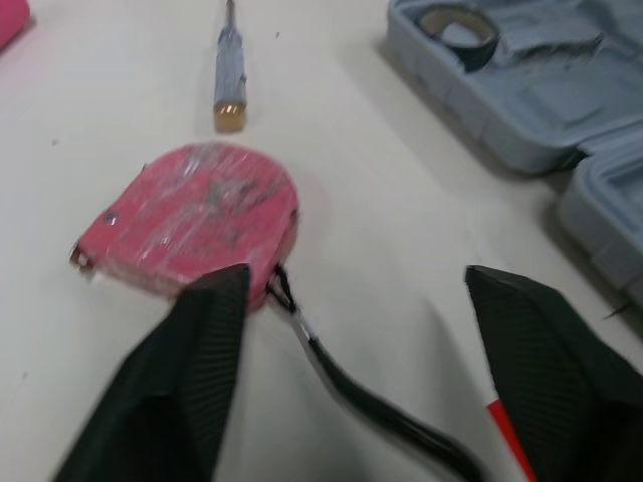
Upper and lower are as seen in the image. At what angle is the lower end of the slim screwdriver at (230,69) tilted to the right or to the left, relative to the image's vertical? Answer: 0°
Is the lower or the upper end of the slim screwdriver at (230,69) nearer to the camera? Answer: lower
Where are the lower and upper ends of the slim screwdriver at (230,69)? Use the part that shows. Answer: (230,132) and (230,0)
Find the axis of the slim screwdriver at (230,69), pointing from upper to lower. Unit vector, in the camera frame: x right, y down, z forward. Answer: x=0.14, y=0.82, z=-0.55
